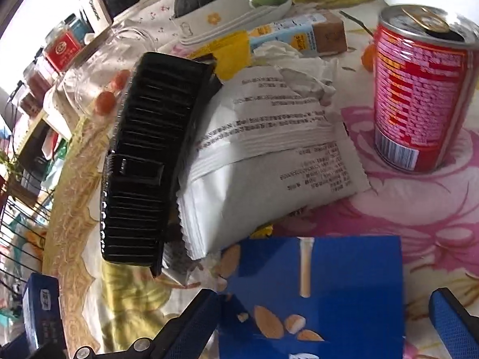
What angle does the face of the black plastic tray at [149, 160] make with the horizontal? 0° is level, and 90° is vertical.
60°.

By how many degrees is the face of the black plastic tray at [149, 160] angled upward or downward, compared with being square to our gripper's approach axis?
Down by 11°.

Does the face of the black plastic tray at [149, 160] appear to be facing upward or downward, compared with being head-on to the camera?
Down.

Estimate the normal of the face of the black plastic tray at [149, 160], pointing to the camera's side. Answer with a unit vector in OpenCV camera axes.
(0.19, 0.24, -0.95)

